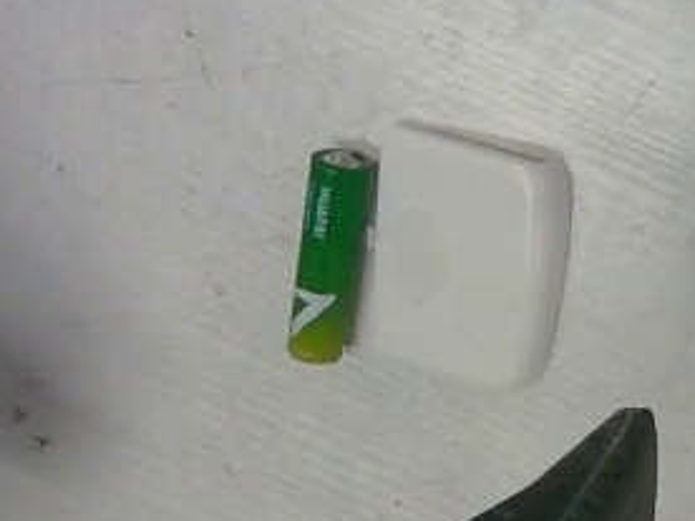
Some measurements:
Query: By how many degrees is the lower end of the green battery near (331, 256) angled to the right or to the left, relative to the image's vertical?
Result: Left by 9°
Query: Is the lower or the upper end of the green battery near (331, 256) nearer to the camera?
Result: Upper
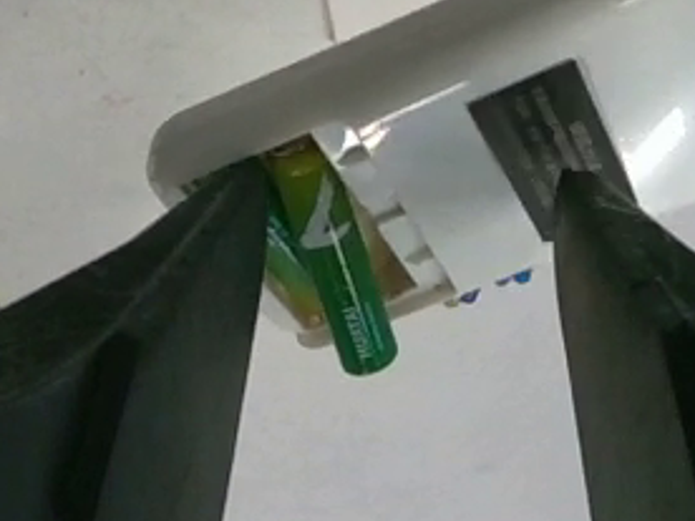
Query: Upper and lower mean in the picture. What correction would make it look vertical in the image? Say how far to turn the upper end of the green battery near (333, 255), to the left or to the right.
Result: Turn it right by 20°
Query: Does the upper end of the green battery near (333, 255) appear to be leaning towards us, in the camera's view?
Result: Yep
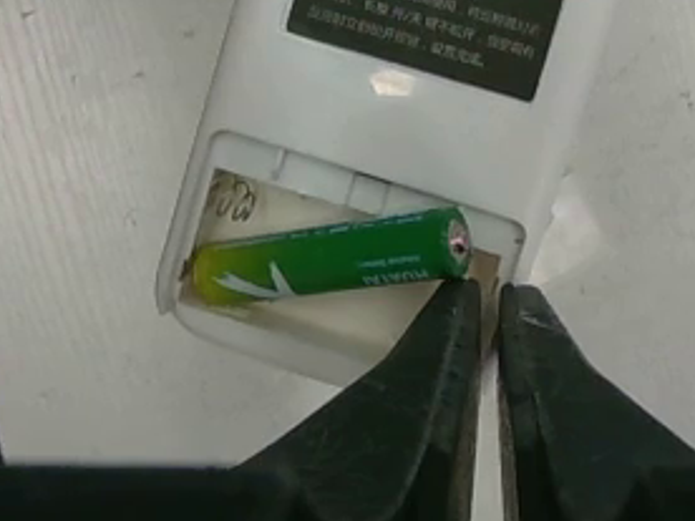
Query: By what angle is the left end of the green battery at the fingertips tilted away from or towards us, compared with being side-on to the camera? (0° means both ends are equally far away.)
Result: Away by 22°
